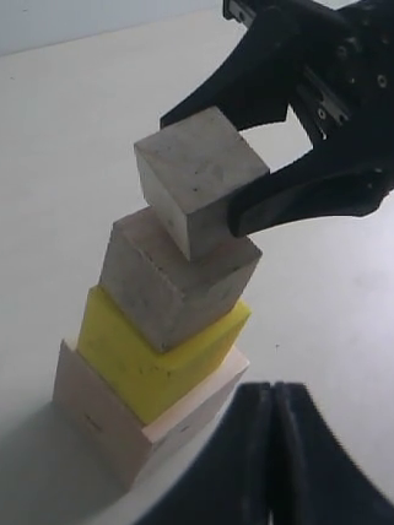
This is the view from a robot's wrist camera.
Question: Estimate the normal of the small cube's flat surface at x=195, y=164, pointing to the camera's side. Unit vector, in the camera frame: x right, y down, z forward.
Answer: x=0.00, y=-0.39, z=-0.92

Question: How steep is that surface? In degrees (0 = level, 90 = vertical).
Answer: 20°

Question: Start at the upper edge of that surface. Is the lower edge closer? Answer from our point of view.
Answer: Yes

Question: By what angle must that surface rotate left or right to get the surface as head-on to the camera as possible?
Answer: 0°

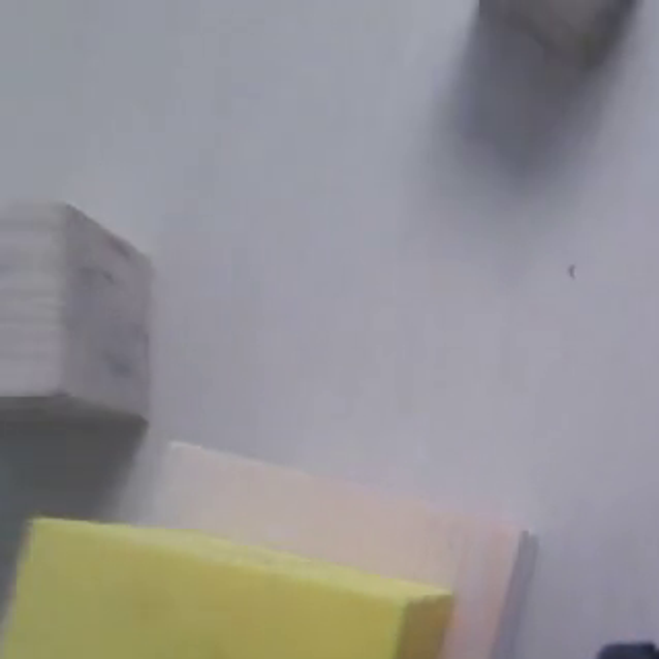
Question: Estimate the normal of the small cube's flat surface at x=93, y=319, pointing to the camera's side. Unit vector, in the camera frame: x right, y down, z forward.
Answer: x=0.97, y=-0.03, z=-0.24

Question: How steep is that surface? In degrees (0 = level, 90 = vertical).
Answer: 89°

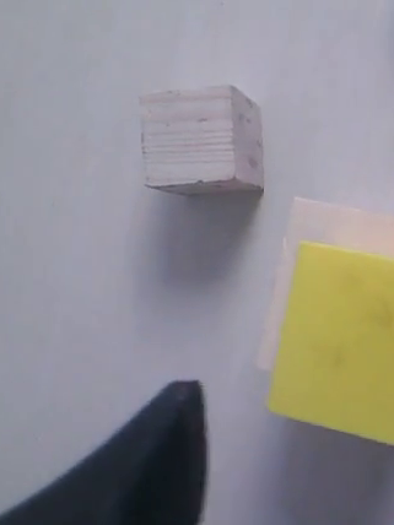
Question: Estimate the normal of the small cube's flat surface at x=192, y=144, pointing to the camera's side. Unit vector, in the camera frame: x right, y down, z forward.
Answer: x=-0.41, y=-0.01, z=-0.91

